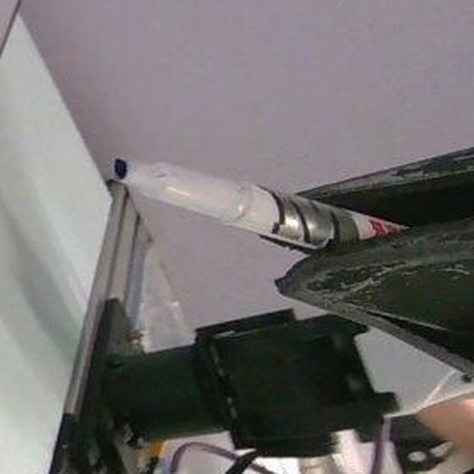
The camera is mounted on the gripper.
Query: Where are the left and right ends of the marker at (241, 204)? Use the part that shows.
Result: (113, 169) and (395, 245)
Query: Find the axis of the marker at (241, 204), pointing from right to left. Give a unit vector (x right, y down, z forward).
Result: x=-0.69, y=-0.22, z=-0.69
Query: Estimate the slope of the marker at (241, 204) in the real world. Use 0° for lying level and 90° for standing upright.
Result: 30°
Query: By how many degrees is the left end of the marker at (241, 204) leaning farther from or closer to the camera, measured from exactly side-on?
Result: closer to the camera by 44°
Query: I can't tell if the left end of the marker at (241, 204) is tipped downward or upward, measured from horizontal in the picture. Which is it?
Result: upward
